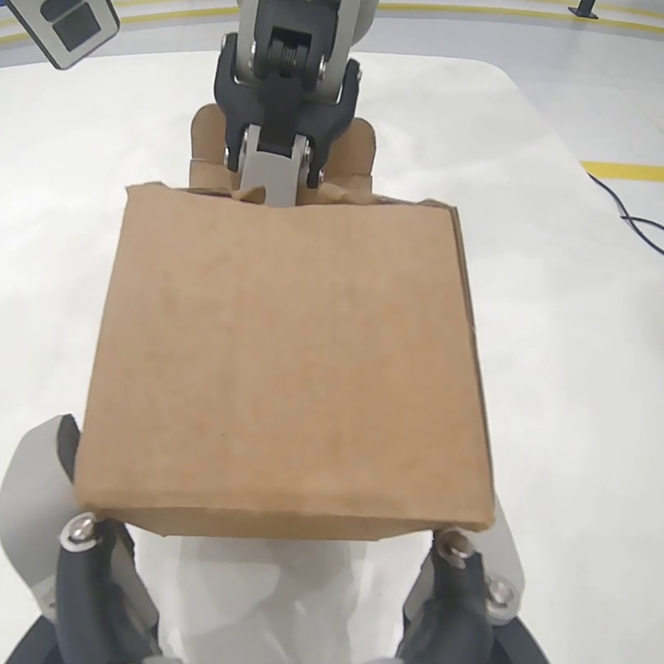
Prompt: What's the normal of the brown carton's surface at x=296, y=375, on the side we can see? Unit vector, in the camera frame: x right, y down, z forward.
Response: x=0.15, y=-0.48, z=-0.87

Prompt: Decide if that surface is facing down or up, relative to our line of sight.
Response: up

